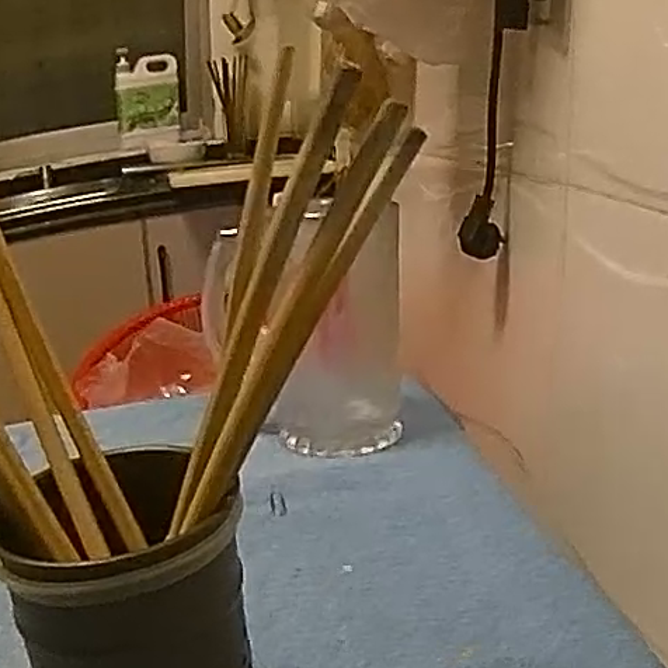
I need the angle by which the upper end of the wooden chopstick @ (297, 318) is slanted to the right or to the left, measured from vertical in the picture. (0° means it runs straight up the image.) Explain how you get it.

Ends: upper (416, 111); lower (191, 533)
Result: right by 28°

